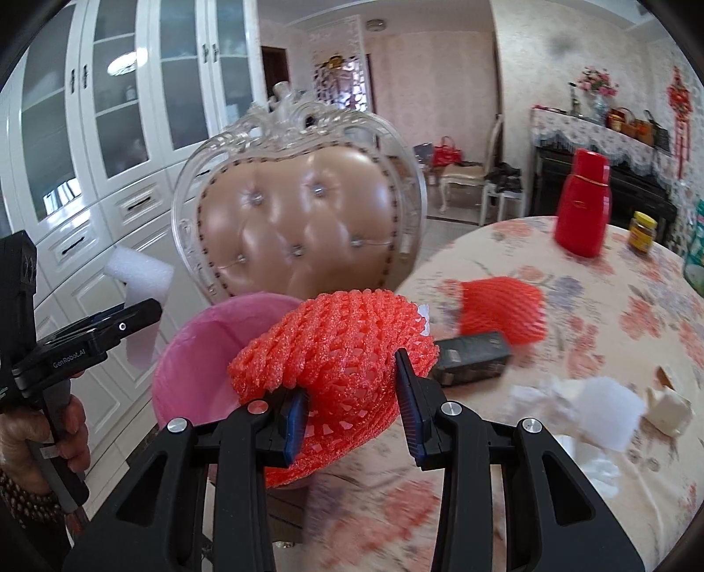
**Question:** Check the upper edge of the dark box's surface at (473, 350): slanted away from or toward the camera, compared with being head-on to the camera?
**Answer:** away from the camera

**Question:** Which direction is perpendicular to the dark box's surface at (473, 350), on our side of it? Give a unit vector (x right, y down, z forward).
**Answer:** (-0.10, -0.80, -0.59)

